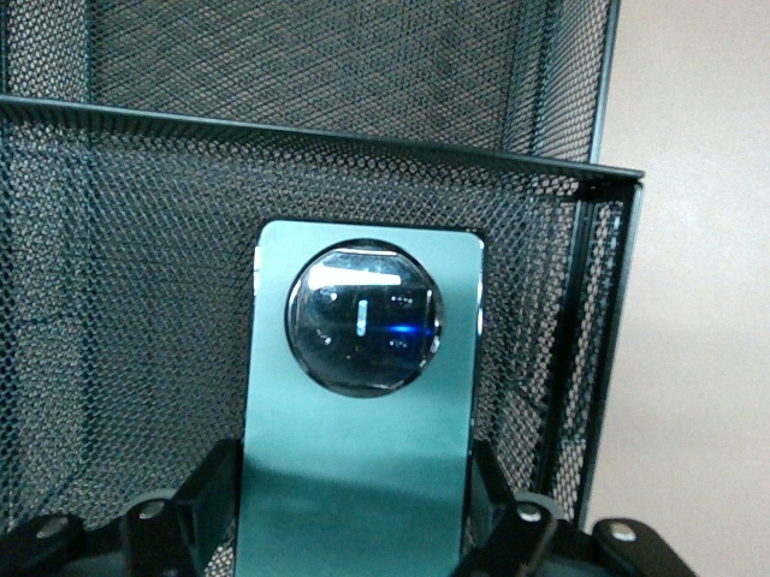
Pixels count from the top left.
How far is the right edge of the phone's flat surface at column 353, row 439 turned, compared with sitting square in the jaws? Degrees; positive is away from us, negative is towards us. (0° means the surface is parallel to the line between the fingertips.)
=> -2
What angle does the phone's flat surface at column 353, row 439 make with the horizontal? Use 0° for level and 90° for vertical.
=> 7 degrees.
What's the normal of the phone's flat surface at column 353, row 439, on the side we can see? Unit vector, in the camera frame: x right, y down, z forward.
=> x=-0.03, y=0.03, z=-1.00
